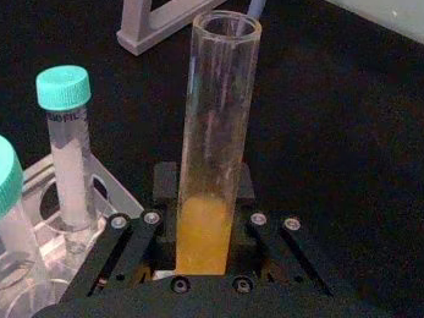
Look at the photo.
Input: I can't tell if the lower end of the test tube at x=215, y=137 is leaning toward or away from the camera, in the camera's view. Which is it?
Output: Away
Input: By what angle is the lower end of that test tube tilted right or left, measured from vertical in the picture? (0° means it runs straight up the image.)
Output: 6 deg left
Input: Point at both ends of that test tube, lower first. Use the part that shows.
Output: x=199, y=276 and x=229, y=12
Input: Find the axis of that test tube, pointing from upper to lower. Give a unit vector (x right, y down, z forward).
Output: x=-0.10, y=0.77, z=0.63
